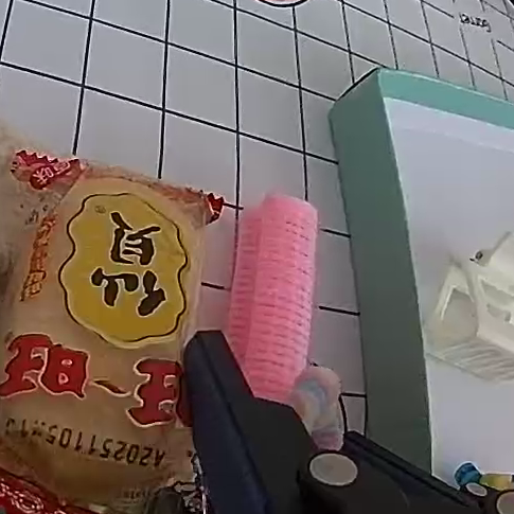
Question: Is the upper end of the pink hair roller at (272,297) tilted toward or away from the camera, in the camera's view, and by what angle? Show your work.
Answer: Ends: upper (275,194); lower (265,401)
Axis, lower to upper (right, down, forward): x=0.04, y=-0.91, z=0.41
Result: 21 degrees away from the camera

